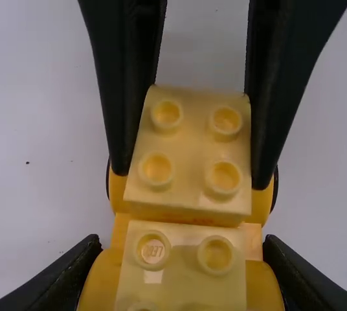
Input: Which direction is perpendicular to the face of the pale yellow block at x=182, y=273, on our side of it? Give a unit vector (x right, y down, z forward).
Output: [0.01, -0.47, -0.88]
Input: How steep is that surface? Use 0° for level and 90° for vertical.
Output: 3 degrees
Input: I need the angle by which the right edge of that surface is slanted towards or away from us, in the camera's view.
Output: 2 degrees away
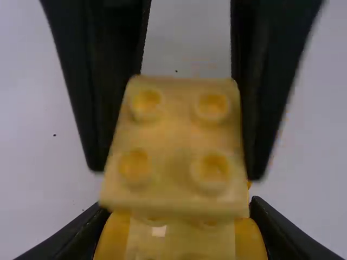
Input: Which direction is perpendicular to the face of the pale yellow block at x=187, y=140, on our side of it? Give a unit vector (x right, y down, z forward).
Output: [-0.04, -0.29, -0.96]
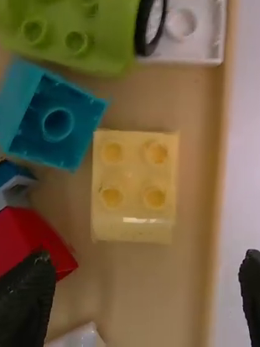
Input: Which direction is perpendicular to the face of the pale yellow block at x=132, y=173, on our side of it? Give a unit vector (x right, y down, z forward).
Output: [-0.09, 0.12, -0.99]
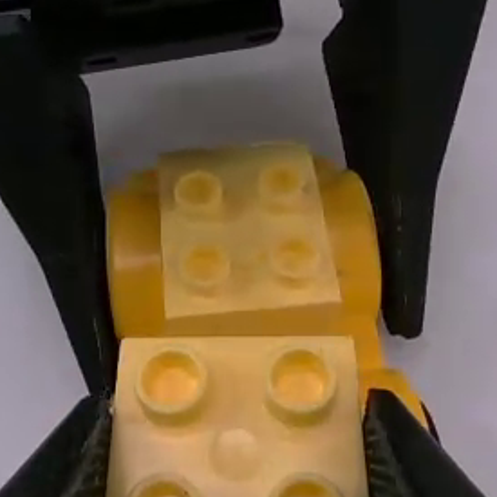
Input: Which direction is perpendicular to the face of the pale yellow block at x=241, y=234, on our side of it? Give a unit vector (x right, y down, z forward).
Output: [-0.05, -0.51, -0.86]
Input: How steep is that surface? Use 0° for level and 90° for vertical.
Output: 3 degrees
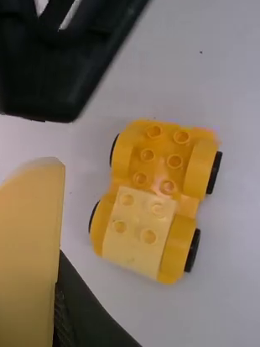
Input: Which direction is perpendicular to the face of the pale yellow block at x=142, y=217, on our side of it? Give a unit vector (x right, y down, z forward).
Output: [-0.12, -0.21, -0.97]
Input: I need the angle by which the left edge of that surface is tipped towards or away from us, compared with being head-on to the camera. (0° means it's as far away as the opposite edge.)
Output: 5 degrees away
